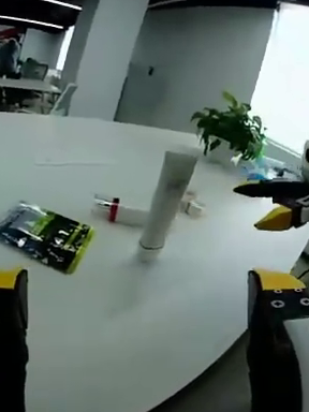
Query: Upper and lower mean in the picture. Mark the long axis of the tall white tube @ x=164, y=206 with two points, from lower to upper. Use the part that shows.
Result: x=144, y=260 and x=182, y=152
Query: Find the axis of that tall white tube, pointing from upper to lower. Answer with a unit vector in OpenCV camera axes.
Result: (-0.28, 0.85, 0.45)
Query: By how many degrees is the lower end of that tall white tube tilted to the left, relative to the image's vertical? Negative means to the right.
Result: 20
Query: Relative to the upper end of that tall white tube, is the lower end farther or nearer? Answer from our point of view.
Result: farther
